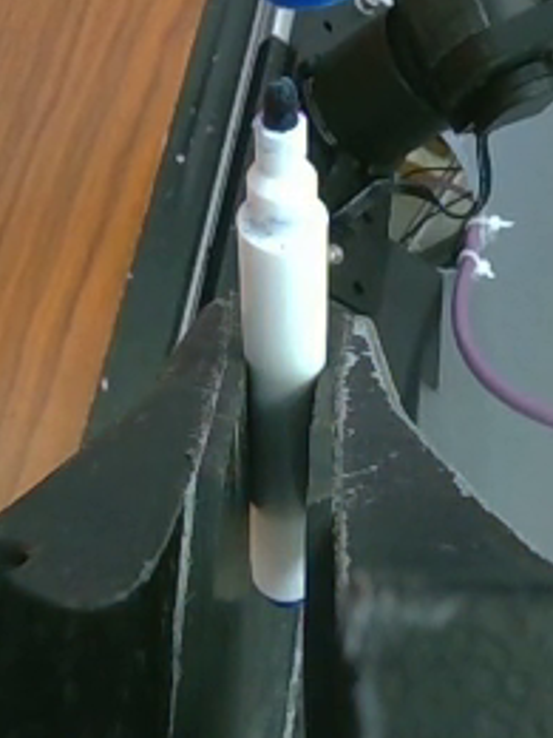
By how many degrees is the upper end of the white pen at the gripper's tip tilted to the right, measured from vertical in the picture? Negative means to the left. 2
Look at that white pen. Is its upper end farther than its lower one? nope
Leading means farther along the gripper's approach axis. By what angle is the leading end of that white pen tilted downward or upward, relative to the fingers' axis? 71° upward
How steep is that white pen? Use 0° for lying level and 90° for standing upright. 45°
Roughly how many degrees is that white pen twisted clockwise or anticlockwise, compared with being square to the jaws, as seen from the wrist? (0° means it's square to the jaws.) 3° clockwise
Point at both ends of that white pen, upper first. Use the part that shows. (289, 80) and (274, 603)
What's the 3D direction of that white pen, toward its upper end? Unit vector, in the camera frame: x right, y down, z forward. [0.02, -0.76, -0.65]
